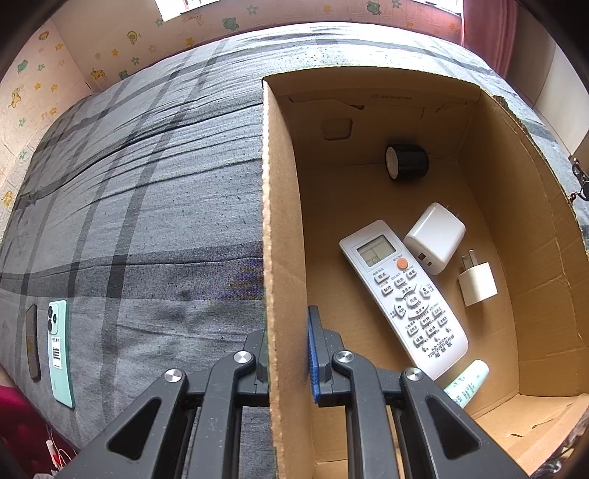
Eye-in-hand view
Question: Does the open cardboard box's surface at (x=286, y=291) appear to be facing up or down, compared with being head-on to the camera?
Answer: Up

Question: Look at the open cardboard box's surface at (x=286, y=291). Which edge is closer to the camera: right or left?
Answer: Left

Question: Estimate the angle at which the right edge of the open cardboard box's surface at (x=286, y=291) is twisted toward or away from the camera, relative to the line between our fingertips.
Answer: 67 degrees away

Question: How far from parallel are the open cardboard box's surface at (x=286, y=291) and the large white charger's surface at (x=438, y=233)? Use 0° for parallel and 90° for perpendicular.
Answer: 77 degrees

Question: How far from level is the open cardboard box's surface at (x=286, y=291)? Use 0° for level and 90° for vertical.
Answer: 74 degrees

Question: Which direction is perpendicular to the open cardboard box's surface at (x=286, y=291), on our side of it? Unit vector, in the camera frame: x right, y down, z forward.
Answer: [0.93, -0.22, -0.29]

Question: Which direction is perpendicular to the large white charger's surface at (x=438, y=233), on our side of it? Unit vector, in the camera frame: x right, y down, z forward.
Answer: [-0.15, -0.44, -0.89]

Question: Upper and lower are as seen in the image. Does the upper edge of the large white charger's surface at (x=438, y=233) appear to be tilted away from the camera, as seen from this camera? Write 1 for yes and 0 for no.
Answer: 1

